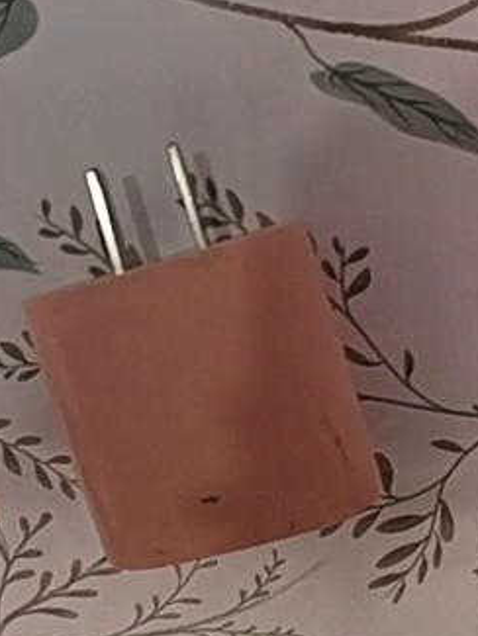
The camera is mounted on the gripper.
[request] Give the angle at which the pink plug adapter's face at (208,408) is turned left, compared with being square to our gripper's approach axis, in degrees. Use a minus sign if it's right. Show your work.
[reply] Normal (right, down, forward): (0.04, 0.12, -0.99)
Fingers: (-0.04, -0.60, 0.80)
Result: 0
